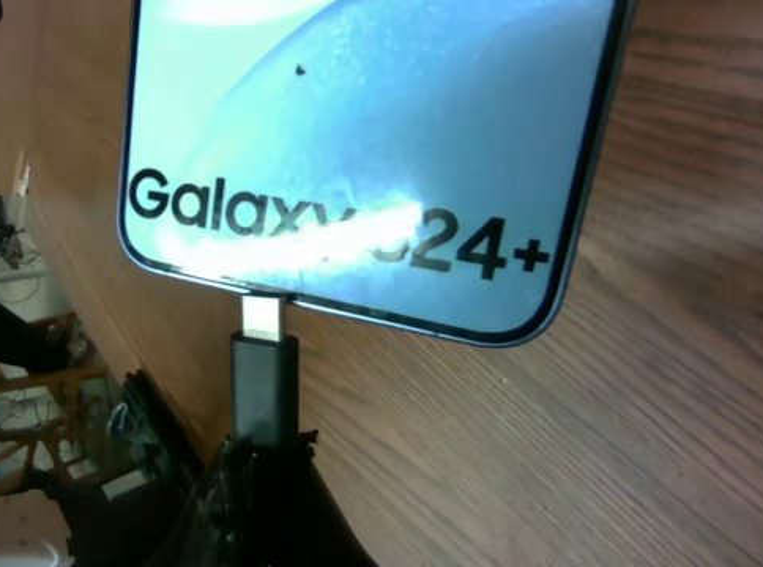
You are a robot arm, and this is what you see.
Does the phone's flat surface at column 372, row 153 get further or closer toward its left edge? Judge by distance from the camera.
further
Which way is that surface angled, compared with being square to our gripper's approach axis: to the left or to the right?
left
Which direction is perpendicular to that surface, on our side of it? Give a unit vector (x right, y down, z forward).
x=-0.19, y=0.13, z=-0.97
